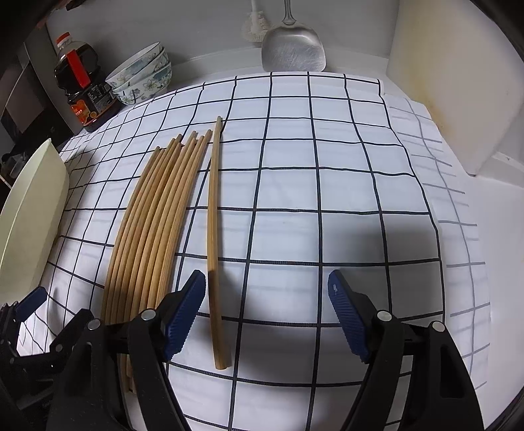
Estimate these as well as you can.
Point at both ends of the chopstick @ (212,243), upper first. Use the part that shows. (218,116) and (221,369)
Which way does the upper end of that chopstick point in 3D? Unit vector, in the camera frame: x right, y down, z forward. x=-0.11, y=-0.86, z=0.50
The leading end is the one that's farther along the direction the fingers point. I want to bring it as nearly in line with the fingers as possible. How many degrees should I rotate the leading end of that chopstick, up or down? turn it down by 48°
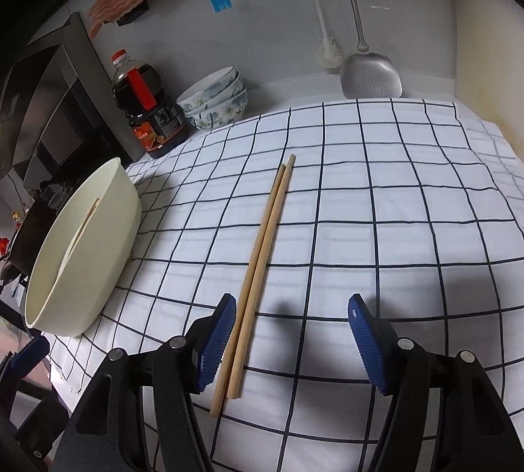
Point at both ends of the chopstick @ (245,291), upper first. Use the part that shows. (283,164) and (215,417)
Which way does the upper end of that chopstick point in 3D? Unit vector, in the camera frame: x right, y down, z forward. x=0.24, y=-0.82, z=0.53
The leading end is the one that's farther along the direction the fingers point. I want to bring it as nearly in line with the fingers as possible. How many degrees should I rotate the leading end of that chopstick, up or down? turn it down by 44°
